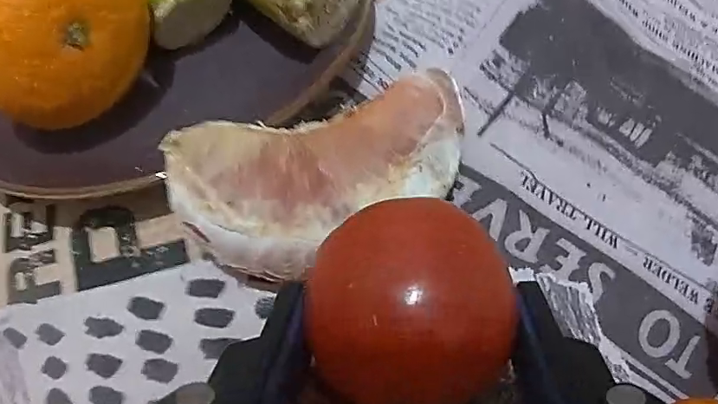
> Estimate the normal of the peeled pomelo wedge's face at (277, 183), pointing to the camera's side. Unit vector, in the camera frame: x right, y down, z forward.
x=0.37, y=-0.45, z=-0.81
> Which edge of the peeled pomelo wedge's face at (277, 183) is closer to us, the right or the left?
Left.
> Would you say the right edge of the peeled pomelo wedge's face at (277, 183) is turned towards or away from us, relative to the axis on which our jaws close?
Away.
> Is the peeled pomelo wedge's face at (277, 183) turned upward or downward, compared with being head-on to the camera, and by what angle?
29 deg up.
